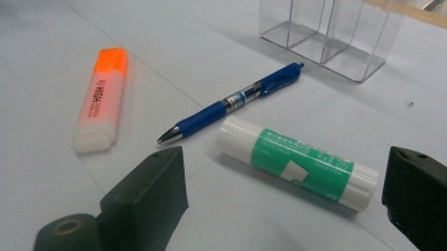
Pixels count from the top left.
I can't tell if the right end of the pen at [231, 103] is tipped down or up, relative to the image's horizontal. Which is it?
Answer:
up
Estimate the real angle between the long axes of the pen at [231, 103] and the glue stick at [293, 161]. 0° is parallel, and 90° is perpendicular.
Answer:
69°
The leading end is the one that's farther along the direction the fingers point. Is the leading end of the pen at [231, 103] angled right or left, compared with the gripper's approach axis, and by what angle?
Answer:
right by 52°
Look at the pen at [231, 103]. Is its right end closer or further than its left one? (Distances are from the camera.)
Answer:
further
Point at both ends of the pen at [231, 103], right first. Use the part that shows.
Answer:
[304, 66] and [157, 142]
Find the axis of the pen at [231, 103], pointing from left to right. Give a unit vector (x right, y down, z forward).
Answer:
[0.80, -0.45, 0.38]
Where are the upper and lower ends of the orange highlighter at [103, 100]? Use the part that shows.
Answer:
[115, 46] and [91, 154]
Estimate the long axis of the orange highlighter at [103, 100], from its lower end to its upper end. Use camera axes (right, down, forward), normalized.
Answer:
[-0.14, -0.69, 0.71]
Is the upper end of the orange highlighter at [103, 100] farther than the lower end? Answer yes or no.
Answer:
yes
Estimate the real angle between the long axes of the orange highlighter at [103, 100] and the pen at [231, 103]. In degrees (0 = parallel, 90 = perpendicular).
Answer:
62°
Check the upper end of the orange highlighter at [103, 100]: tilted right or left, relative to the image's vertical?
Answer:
right
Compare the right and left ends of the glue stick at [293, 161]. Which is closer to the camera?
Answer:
right
